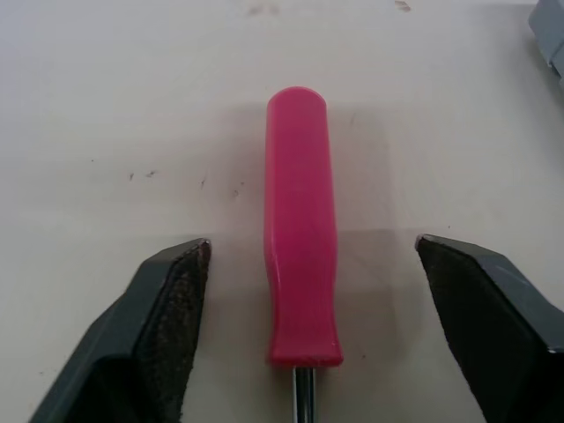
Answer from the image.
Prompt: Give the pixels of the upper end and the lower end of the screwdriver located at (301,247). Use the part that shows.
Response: (294,87) and (309,422)

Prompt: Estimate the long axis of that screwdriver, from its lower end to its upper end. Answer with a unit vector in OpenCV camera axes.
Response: (-0.02, -0.91, 0.41)

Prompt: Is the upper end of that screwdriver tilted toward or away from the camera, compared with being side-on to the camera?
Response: Away.

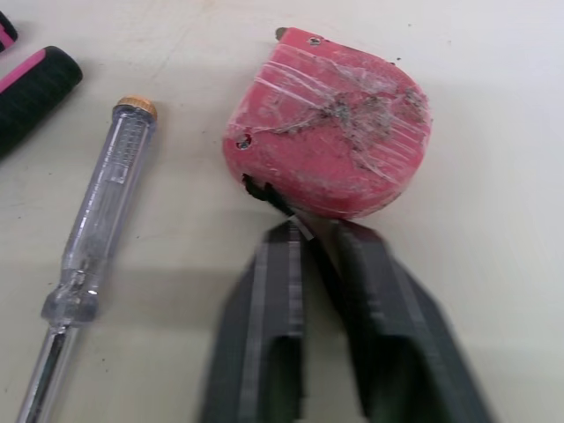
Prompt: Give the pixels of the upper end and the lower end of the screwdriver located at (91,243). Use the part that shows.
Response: (143,98) and (28,422)

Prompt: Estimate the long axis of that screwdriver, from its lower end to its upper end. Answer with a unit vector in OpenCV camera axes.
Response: (0.13, -0.92, 0.38)

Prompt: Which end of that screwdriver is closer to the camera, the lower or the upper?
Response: Lower.

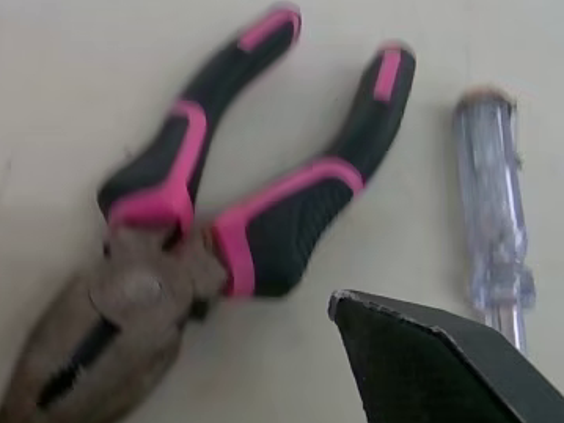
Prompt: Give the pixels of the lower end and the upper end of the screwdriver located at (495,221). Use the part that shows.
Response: (505,353) and (484,87)

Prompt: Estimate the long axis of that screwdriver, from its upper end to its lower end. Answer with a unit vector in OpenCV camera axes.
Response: (-0.10, 0.73, -0.68)

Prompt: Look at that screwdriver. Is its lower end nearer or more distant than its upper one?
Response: Nearer.

